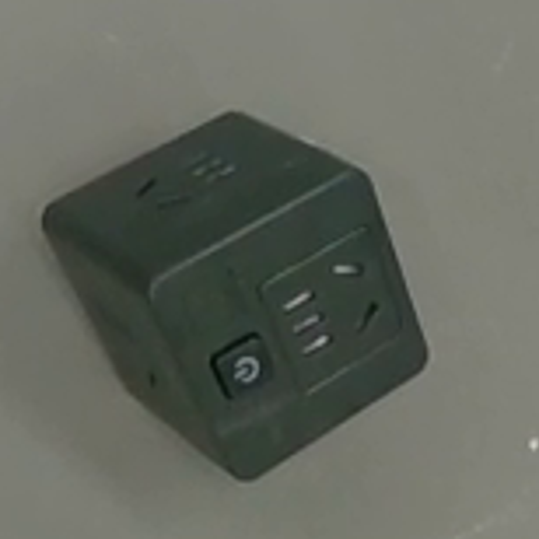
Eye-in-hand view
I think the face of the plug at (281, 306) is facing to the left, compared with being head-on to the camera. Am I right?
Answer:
No.
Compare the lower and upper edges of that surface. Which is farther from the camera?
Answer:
The lower edge.
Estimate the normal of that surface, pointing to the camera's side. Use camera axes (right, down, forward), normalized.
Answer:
(0.47, 0.26, -0.85)
